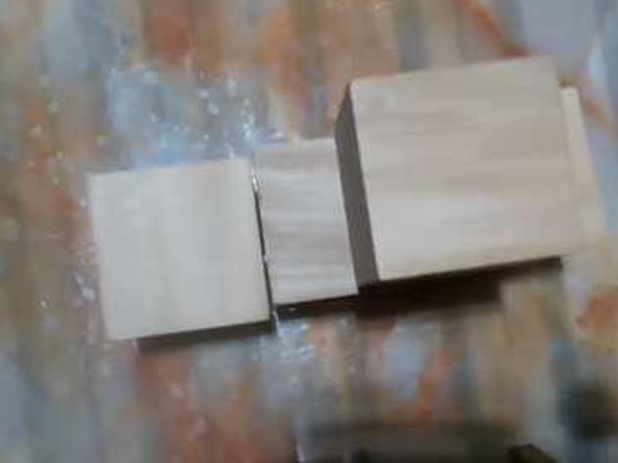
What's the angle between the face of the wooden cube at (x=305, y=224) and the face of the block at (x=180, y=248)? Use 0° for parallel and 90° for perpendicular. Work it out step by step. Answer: Normal (right, down, forward): [0.04, -0.11, -0.99]
Other normal: [0.03, -0.11, -0.99]
Result: 1 degree.
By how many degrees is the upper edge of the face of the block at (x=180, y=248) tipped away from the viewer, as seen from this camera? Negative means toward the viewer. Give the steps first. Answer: Normal (right, down, forward): [0.03, -0.11, -0.99]
Result: 5
